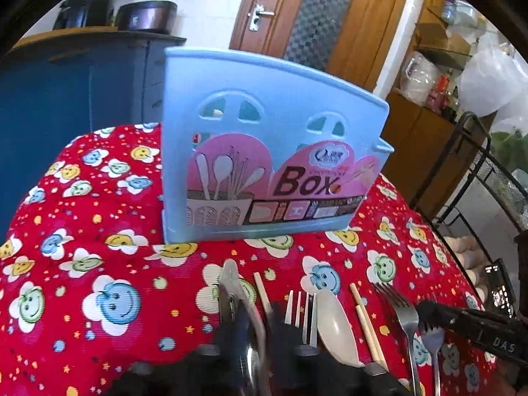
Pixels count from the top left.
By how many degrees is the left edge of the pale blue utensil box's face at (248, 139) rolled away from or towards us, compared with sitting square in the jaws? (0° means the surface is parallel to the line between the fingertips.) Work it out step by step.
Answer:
Normal (right, down, forward): x=0.27, y=0.59, z=-0.76
Line between the fingertips: x=1.00, y=0.01, z=0.03
Result: 15 deg towards
